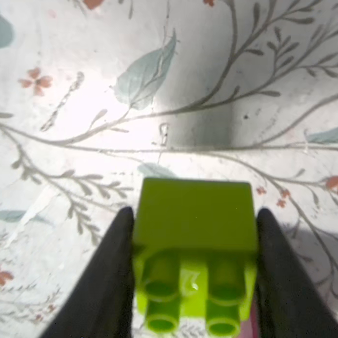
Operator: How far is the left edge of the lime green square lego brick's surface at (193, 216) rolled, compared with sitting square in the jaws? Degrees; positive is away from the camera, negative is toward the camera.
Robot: -2
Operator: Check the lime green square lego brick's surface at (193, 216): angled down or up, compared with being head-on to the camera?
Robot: up
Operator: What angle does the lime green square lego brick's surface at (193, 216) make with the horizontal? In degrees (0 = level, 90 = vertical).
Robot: 85°
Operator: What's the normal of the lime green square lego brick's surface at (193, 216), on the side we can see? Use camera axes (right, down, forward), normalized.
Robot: x=-0.02, y=-0.68, z=-0.73
